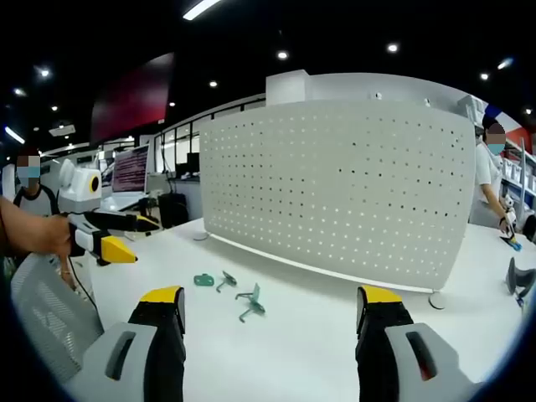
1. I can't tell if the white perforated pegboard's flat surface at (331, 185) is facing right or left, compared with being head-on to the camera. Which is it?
Left
